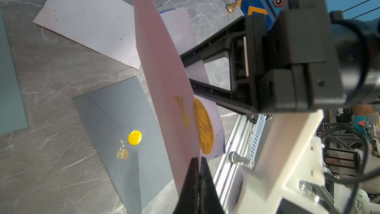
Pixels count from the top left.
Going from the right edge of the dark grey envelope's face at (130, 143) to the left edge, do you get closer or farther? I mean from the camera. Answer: closer
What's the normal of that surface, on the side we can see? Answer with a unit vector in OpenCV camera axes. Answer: x=0.55, y=-0.08, z=-0.83
